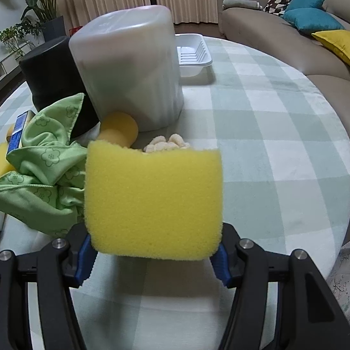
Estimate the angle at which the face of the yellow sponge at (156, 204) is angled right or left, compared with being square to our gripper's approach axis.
left by 6 degrees

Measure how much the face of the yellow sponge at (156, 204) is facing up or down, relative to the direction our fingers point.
up by 25 degrees

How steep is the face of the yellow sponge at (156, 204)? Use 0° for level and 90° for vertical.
31 degrees

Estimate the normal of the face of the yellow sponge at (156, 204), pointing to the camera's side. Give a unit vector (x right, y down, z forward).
x=0.03, y=-0.07, z=-1.00

